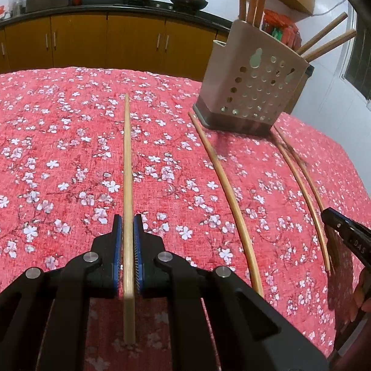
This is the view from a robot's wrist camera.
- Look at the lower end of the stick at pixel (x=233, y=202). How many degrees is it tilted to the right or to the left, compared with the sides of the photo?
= Right by 21°.
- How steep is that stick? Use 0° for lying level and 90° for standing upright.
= 0°.
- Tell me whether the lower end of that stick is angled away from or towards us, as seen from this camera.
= Towards.
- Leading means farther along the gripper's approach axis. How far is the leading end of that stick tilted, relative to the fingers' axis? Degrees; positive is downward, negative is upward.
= -36
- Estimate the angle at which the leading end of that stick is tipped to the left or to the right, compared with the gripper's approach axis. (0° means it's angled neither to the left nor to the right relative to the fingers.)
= Left by 6°.
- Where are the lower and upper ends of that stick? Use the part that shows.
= (x=259, y=298) and (x=189, y=112)
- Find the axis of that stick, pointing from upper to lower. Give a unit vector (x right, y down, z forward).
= x=0.26, y=0.82, z=-0.51
